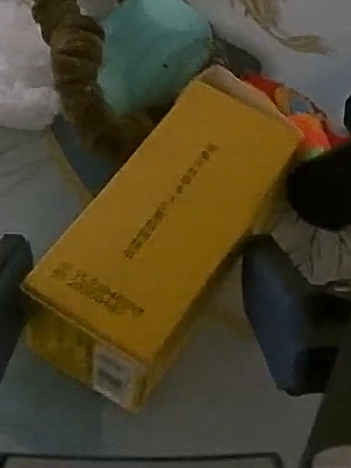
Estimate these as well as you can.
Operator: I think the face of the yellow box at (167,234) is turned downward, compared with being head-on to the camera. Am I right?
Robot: no
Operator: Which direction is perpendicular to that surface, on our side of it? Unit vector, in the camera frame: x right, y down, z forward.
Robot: x=0.13, y=-0.49, z=-0.86
